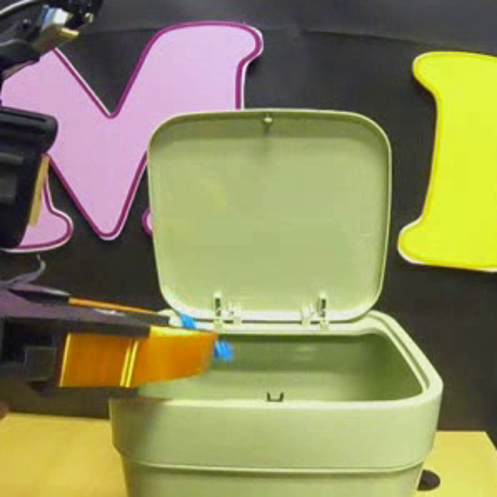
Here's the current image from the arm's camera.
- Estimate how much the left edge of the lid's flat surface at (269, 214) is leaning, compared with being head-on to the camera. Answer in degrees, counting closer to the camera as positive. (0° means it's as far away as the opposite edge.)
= 0
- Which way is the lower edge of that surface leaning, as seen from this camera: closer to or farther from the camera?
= Farther from the camera.
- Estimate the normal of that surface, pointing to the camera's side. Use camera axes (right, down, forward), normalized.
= [-0.03, 0.28, -0.96]
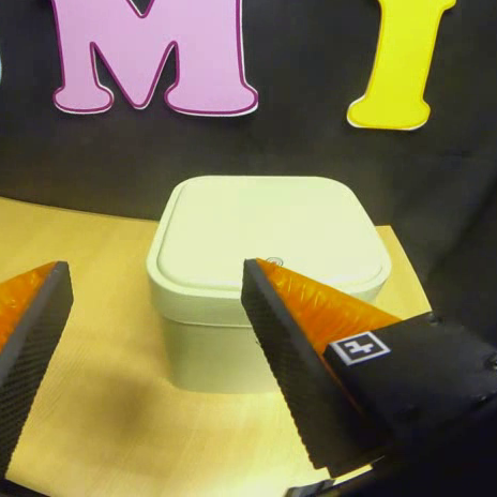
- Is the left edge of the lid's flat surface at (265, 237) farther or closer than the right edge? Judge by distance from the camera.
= Closer.
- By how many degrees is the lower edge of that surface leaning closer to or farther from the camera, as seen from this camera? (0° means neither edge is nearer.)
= 50° closer to the camera.
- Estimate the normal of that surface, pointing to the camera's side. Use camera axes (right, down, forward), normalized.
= [0.10, -0.74, -0.67]
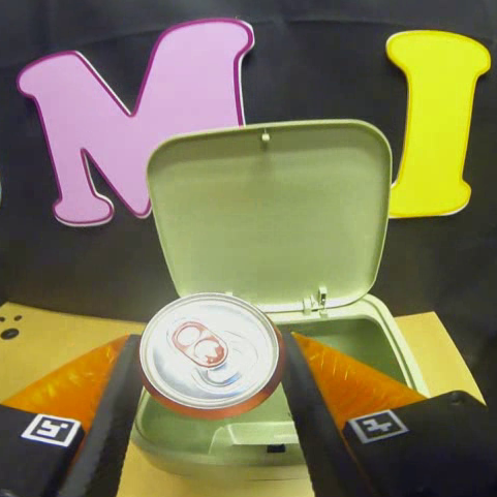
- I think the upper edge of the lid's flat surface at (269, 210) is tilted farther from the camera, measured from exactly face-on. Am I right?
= Nope.
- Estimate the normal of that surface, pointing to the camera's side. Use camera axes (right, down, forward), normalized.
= [-0.05, 0.58, -0.82]
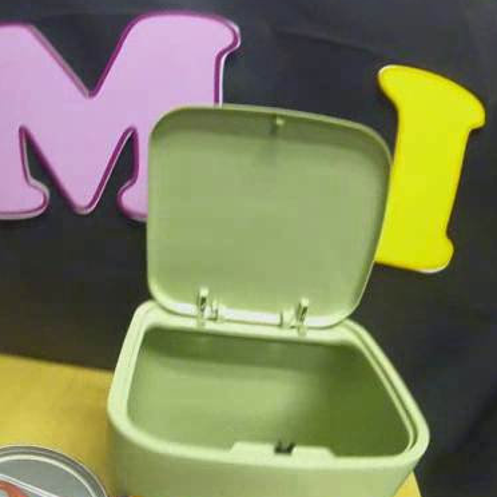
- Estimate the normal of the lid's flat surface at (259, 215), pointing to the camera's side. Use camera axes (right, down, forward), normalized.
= [0.09, 0.40, -0.91]
